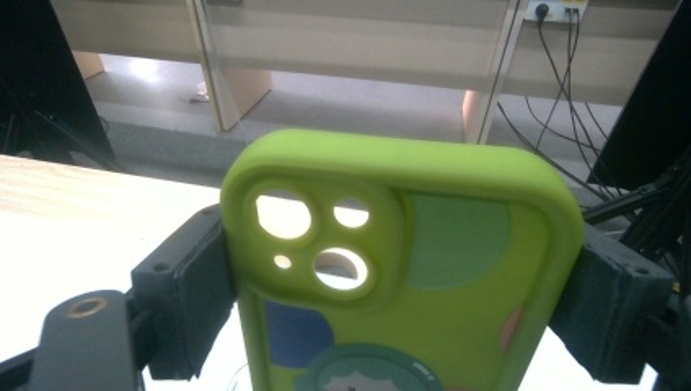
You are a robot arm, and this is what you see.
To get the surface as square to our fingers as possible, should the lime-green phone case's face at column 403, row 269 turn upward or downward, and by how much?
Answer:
Turn it upward by 4°
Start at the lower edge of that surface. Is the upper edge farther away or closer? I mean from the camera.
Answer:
Closer
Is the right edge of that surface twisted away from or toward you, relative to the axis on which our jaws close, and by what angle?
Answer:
Toward me by 8°
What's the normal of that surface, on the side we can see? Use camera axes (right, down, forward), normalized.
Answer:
x=-0.13, y=0.38, z=-0.92
